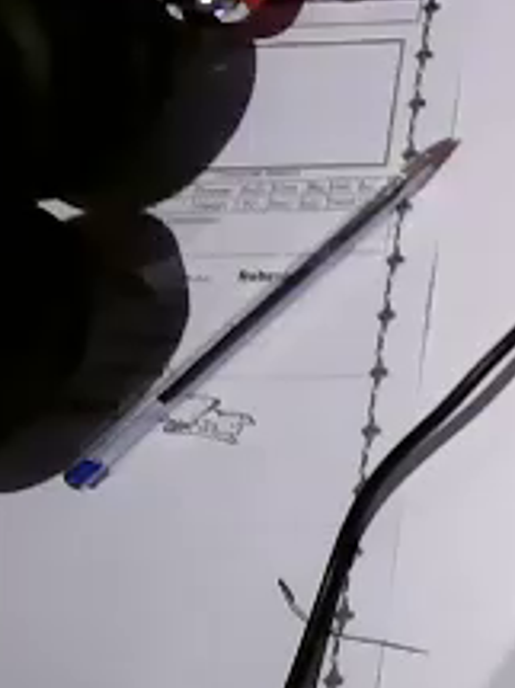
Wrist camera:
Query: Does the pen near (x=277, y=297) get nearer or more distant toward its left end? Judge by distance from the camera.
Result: more distant
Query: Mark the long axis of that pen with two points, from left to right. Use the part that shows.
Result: (x=72, y=483) and (x=454, y=141)
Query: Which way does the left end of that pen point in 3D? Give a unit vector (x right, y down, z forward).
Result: x=-0.64, y=0.67, z=0.37
